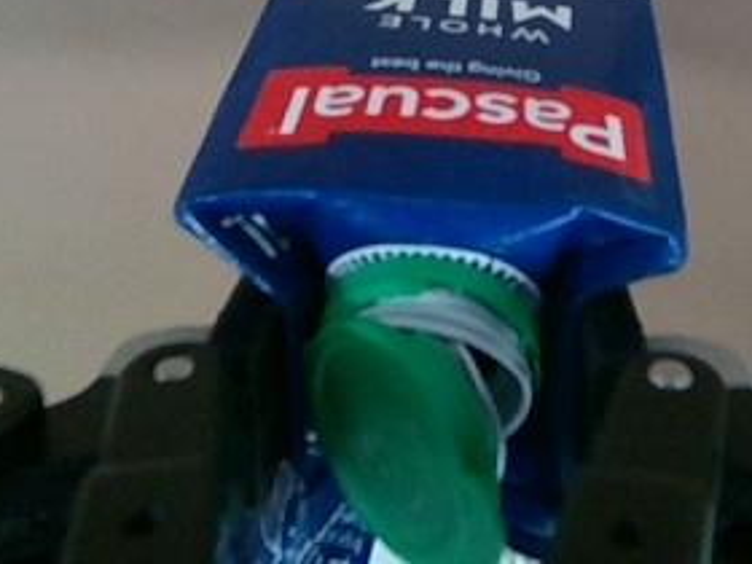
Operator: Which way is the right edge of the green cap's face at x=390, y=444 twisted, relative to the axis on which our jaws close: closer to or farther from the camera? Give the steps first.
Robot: Normal (right, down, forward): [-0.45, 0.41, -0.79]
Line between the fingertips: [0.99, 0.00, -0.13]
Result: closer to the camera
